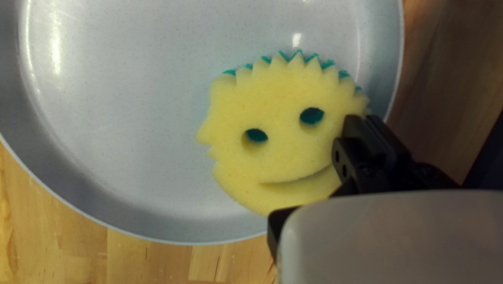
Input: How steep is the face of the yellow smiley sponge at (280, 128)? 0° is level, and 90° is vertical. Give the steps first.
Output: Normal (right, down, forward): x=-0.05, y=0.36, z=-0.93
Up: x=0.11, y=0.40, z=-0.91
Result: 9 deg
